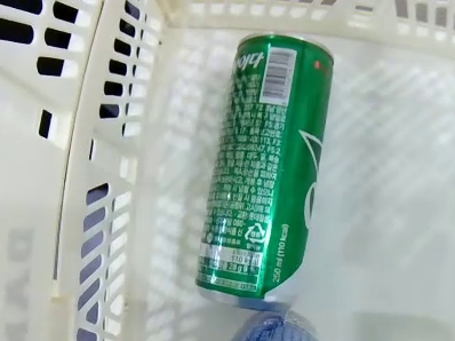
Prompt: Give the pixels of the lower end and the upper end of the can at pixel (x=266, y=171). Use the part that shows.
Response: (x=244, y=307) and (x=289, y=36)

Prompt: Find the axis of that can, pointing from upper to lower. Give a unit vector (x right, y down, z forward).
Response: [-0.17, 0.97, -0.19]

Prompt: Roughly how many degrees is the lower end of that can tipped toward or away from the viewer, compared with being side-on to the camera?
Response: toward by 13°

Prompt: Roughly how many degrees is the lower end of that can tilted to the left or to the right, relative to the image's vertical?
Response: left by 9°

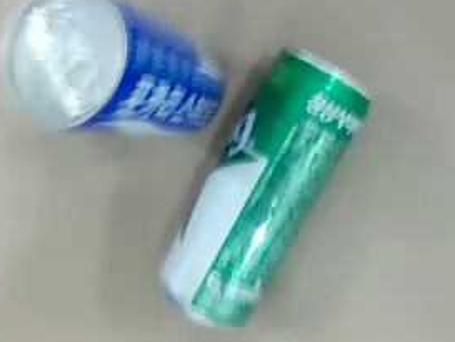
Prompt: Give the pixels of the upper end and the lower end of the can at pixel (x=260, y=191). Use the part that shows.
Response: (x=332, y=66) and (x=190, y=317)

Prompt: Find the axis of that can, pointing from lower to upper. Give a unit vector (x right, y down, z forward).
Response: [0.48, -0.87, -0.14]

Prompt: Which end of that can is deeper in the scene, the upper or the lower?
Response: lower

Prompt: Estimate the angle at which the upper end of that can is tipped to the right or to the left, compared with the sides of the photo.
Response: right by 29°

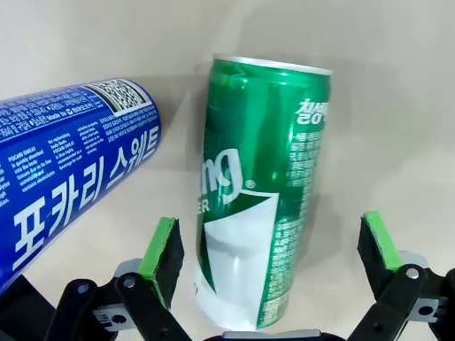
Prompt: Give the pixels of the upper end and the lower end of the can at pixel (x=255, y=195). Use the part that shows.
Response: (x=273, y=61) and (x=238, y=330)

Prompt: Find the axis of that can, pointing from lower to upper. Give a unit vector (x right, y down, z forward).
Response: [0.09, -0.93, -0.35]

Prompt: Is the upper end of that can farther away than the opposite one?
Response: no

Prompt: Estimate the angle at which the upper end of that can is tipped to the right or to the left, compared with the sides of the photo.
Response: right by 7°

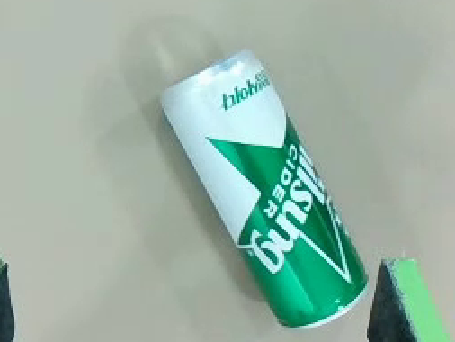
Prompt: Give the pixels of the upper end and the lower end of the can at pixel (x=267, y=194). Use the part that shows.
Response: (x=201, y=70) and (x=332, y=319)

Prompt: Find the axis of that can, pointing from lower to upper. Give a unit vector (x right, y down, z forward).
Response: [-0.46, -0.87, -0.14]

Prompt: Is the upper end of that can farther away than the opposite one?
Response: no

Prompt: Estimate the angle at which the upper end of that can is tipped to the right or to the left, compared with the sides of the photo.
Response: left by 28°

